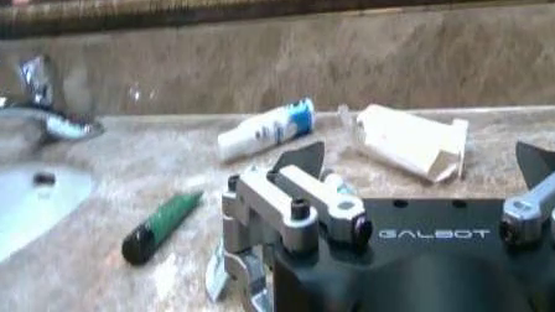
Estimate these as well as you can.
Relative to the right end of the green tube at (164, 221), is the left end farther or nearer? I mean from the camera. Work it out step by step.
Ends: left (124, 258); right (199, 188)
Axis, right to left (right, down, forward): x=-0.38, y=0.33, z=-0.86
Result: nearer
